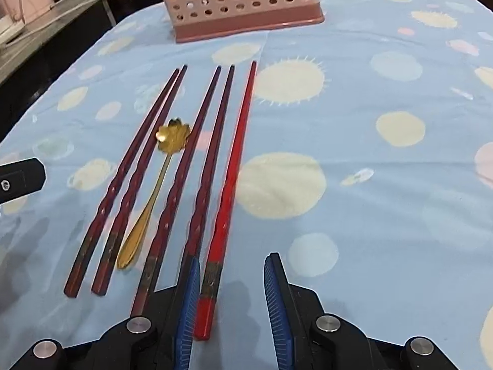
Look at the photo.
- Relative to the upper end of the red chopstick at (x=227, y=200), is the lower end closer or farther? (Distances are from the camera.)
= closer
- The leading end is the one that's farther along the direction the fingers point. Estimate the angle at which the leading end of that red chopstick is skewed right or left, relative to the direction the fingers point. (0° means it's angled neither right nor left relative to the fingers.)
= 10° right
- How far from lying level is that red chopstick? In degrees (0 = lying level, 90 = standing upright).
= 1°
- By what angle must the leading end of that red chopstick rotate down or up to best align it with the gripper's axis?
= turn it 37° down
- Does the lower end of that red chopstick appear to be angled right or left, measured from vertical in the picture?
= left
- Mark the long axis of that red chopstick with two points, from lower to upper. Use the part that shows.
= (x=200, y=340) and (x=254, y=61)
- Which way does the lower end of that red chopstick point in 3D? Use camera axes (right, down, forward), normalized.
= (-0.12, 0.77, -0.63)
